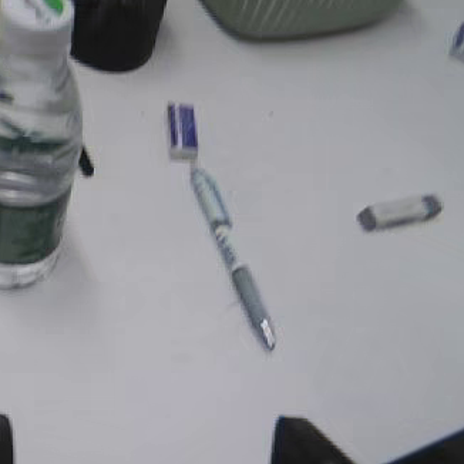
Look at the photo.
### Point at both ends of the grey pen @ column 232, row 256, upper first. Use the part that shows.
column 194, row 163 and column 271, row 349

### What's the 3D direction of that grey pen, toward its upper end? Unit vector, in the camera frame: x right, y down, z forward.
[-0.33, -0.80, 0.50]

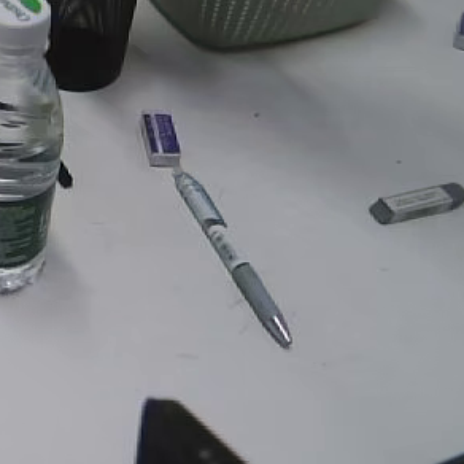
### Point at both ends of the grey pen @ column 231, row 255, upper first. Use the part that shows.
column 176, row 168 and column 289, row 347

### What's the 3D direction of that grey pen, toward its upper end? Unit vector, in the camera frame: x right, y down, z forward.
[-0.43, -0.70, 0.57]

